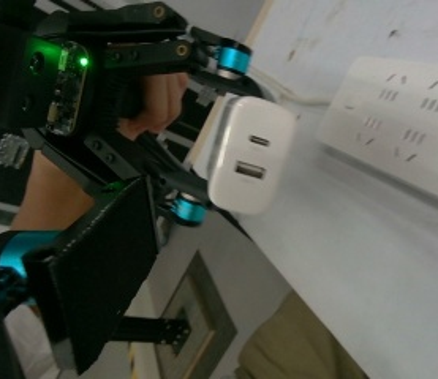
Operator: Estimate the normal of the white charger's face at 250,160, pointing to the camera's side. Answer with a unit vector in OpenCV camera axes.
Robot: [0.07, 0.28, -0.96]
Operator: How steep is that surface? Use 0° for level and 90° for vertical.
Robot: 73°.
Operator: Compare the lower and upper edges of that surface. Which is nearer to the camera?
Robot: Upper.
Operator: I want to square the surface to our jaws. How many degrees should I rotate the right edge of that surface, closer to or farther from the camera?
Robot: Turn it 13° closer to the camera.
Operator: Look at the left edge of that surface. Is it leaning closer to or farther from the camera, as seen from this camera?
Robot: Closer.
